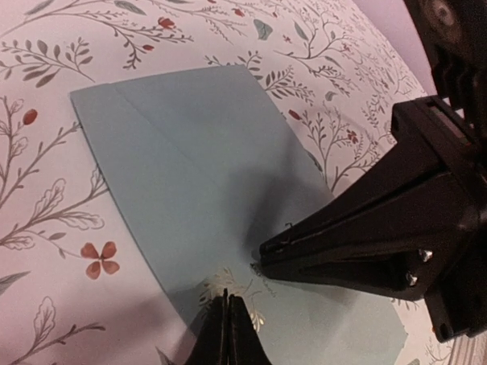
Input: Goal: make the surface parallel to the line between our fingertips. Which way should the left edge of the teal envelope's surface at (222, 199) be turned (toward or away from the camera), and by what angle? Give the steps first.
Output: Normal (right, down, forward): x=0.50, y=-0.38, z=-0.78
Line between the fingertips: x=1.00, y=-0.01, z=0.05
Result: turn it away from the camera by 28 degrees
